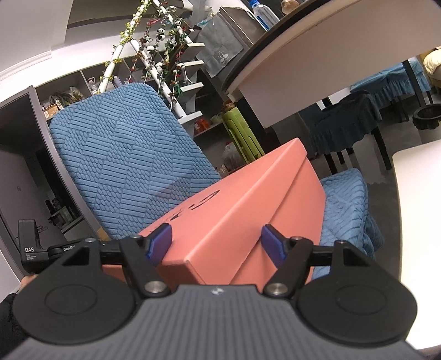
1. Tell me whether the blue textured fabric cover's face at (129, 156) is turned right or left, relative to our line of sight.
Right.
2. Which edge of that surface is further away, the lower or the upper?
Upper.
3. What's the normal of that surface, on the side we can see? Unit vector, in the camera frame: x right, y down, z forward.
(0.56, -0.35, -0.75)
